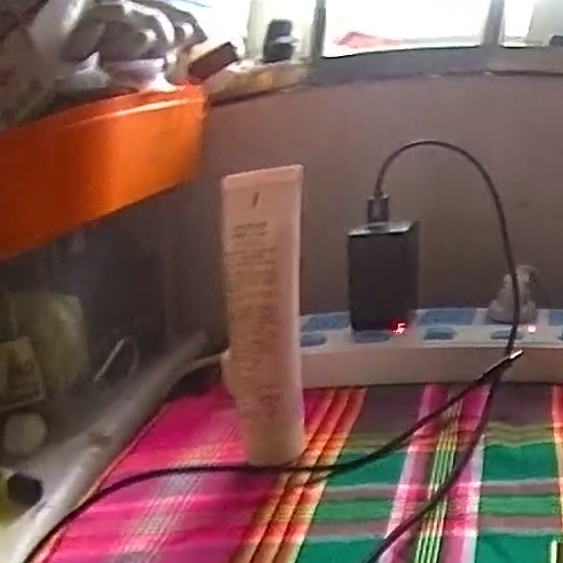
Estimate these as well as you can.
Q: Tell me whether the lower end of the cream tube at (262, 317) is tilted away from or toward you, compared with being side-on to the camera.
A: Away
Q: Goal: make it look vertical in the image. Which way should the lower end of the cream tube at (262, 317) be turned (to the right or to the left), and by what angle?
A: Turn it left by 2 degrees
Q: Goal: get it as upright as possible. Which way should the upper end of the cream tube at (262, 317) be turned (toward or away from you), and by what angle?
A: Turn it toward me by 4 degrees
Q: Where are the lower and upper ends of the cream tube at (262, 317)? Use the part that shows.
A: (274, 468) and (265, 168)
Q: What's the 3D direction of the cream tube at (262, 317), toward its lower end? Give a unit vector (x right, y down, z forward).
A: (0.08, 0.98, 0.16)
